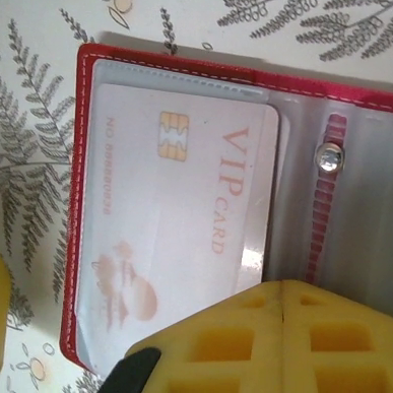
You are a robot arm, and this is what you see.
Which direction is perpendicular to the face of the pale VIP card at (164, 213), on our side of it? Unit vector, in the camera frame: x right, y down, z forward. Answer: [-0.59, 0.19, -0.79]
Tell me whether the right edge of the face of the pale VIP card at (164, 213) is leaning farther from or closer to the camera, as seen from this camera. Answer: Closer
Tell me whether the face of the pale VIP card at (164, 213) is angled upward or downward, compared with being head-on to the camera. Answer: Down
